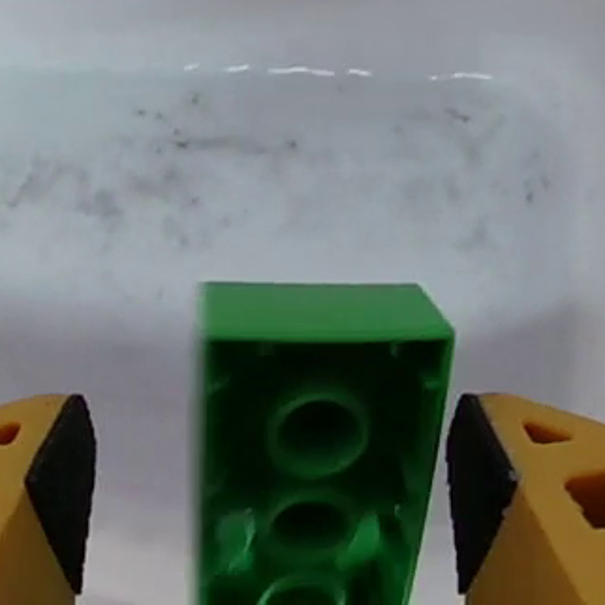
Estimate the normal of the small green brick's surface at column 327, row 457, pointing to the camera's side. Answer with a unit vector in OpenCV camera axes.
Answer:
[0.01, 0.26, -0.97]
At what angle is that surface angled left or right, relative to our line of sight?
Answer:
2° right.
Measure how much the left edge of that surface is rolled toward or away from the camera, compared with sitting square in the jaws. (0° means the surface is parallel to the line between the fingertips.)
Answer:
2° away.
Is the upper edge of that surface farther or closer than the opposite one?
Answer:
Closer.
